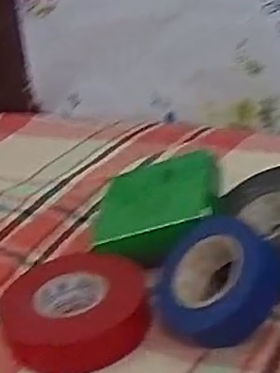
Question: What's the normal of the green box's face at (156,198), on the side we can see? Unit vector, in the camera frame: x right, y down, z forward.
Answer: (-0.43, -0.75, -0.50)

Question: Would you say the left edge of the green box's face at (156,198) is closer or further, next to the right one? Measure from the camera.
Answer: further

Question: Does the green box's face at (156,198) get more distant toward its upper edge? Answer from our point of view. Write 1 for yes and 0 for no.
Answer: 1

